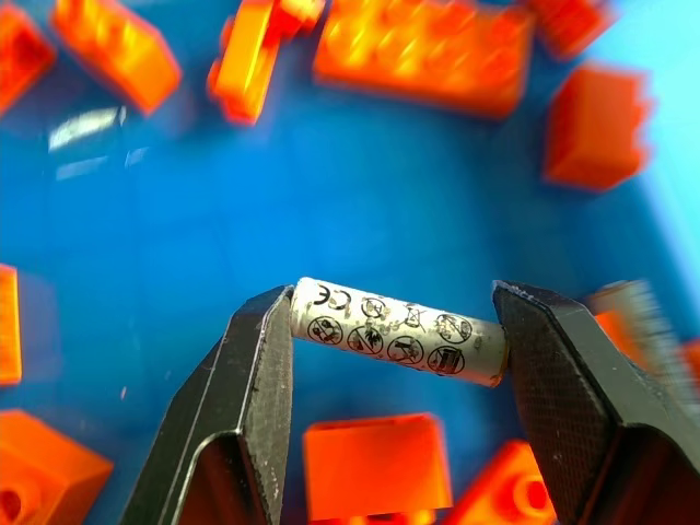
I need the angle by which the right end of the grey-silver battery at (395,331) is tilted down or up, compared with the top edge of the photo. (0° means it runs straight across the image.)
down by 15°
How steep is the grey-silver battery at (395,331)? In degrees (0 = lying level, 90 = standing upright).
1°
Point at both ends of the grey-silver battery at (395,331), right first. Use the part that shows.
(507,360) and (291,303)
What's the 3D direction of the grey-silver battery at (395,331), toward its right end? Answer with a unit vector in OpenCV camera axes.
x=0.97, y=0.25, z=-0.04
